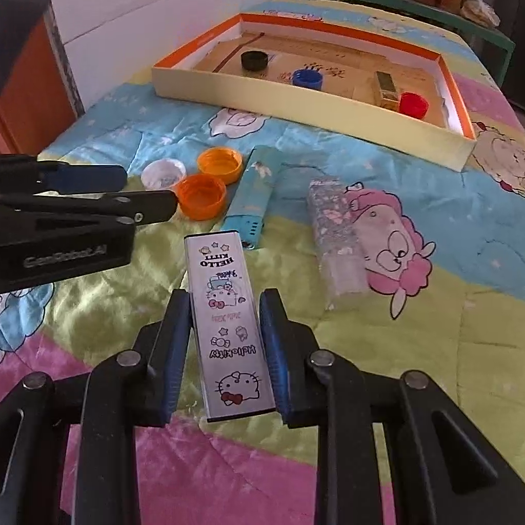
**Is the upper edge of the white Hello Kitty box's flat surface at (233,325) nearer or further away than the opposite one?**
Further away

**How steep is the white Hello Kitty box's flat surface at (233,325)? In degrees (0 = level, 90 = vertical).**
4°

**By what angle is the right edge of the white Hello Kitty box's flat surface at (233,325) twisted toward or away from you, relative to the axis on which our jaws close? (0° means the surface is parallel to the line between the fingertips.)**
0°

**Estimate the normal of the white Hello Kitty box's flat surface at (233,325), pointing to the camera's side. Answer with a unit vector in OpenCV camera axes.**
[0.10, -0.52, -0.85]

